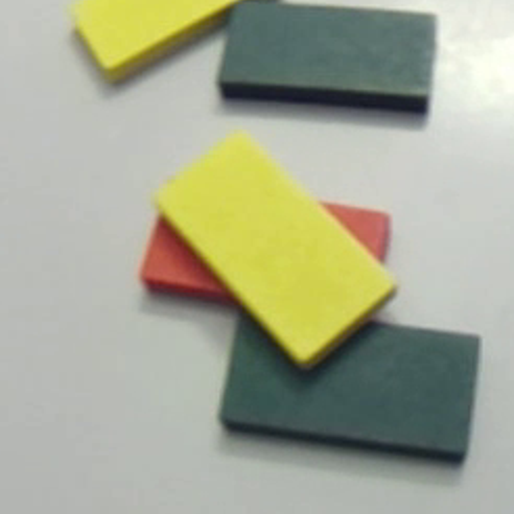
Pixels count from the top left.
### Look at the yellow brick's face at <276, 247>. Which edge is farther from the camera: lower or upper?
upper

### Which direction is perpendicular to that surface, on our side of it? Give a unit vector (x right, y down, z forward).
(-0.11, -0.41, -0.91)

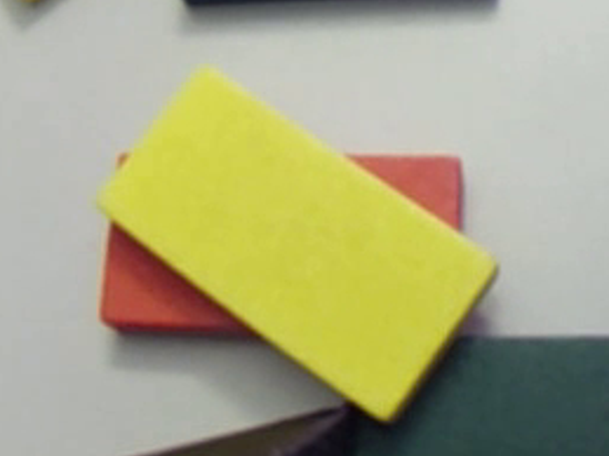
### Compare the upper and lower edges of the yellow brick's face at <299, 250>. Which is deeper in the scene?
upper

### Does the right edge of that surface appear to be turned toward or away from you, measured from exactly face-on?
toward

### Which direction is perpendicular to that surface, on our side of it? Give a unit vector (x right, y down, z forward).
(-0.14, -0.27, -0.95)

